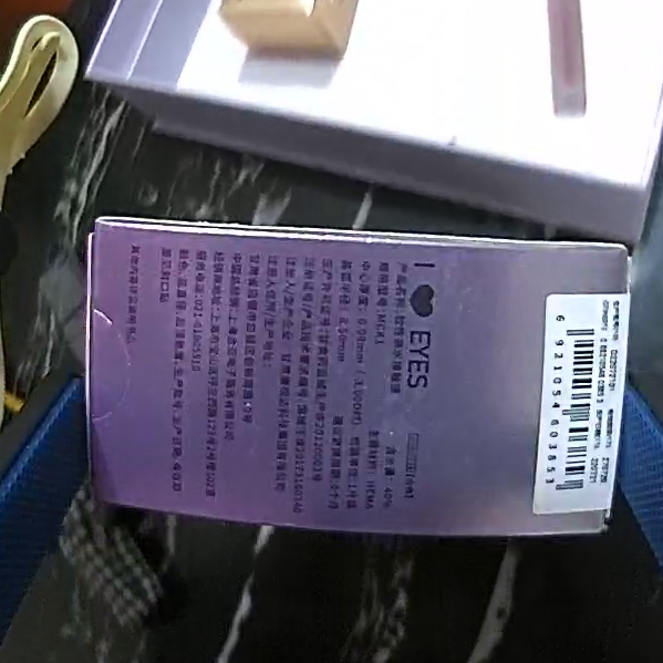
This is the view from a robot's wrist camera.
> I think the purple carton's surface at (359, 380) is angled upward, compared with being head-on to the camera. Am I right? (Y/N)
N
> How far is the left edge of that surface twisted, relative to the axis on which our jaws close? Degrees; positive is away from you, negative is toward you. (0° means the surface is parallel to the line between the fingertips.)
2
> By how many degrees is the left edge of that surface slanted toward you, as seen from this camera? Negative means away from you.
-1
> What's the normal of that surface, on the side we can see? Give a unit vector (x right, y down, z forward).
x=-0.06, y=0.11, z=-0.99
